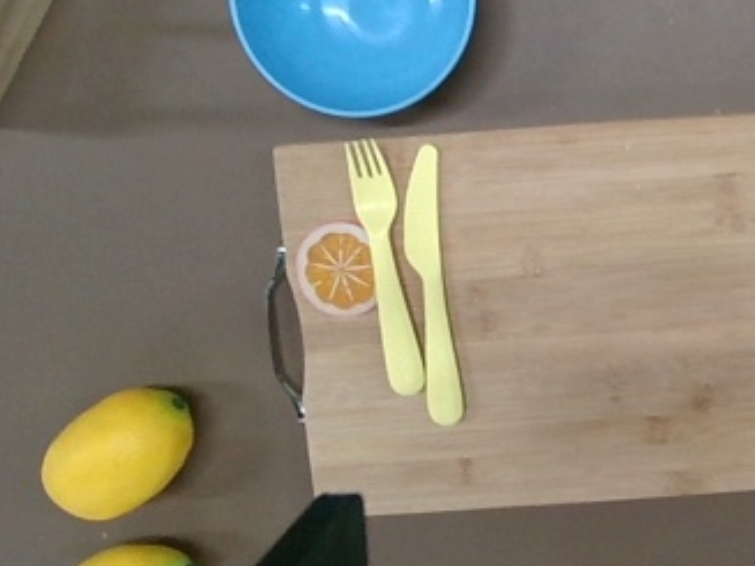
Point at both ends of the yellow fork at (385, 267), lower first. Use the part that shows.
(408, 395) and (364, 140)
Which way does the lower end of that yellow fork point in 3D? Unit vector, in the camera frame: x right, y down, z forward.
(0.18, 0.97, 0.16)
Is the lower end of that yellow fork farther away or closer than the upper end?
farther away
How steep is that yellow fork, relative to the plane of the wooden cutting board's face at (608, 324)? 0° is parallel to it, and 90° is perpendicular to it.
0°
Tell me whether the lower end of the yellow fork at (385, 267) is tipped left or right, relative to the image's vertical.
right
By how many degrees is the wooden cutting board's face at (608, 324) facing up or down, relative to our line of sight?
15° down
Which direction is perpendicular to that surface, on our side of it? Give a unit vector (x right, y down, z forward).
(-0.31, 0.21, -0.93)
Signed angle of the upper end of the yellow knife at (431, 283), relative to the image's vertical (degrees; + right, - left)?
-7
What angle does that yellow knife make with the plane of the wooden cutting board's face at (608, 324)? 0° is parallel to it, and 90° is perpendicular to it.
0°
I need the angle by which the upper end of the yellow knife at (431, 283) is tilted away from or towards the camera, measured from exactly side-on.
11° towards the camera
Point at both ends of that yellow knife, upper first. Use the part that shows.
(414, 145) and (449, 424)
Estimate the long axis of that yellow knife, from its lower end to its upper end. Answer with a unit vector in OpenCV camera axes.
(-0.14, -0.98, -0.17)
